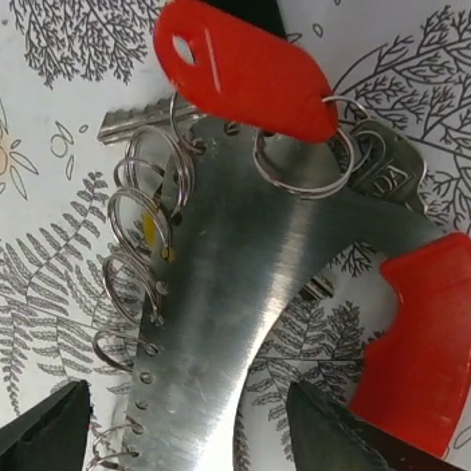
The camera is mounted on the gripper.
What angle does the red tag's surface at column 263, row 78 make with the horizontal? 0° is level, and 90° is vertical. 58°
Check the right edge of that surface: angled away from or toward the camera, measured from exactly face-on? away
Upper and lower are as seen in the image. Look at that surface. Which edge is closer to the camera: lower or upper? lower
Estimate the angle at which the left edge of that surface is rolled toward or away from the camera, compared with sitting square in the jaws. toward by 31°
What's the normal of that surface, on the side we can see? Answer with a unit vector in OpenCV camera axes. [0.58, -0.20, -0.79]
